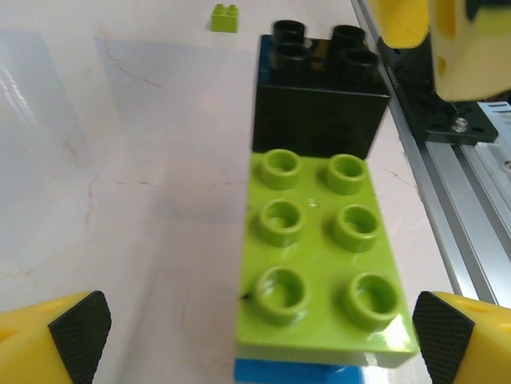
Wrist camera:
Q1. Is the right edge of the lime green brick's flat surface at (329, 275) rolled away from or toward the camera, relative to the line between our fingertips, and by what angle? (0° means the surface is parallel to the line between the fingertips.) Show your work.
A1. Normal (right, down, forward): [0.05, -0.64, -0.77]
Line between the fingertips: [1.00, -0.02, -0.02]
Result: 4° away

